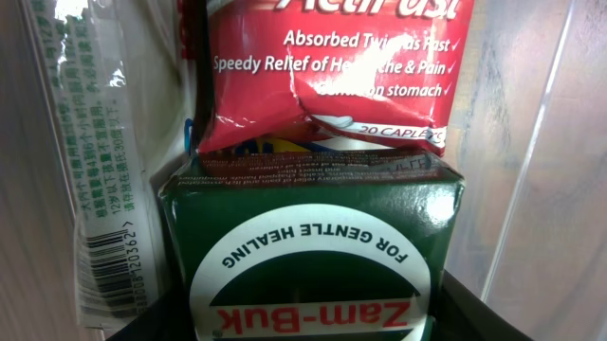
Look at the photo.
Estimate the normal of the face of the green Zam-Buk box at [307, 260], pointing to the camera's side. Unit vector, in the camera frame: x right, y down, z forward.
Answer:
[0.04, 0.30, -0.95]
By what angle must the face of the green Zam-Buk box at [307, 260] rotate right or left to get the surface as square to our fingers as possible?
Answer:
turn it 3 degrees left
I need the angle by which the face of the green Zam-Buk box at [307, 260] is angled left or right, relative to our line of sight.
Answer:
3 degrees right
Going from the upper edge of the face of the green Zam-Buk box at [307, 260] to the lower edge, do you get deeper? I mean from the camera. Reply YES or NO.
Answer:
YES
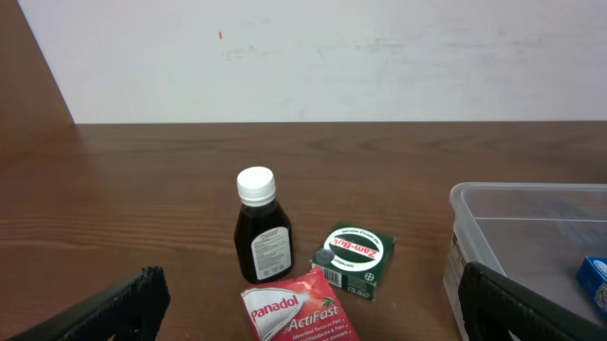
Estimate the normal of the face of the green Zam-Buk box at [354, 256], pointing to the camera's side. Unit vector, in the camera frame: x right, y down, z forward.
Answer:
[-0.06, -0.83, -0.56]
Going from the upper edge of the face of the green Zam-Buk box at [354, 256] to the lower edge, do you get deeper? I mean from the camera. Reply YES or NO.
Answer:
NO
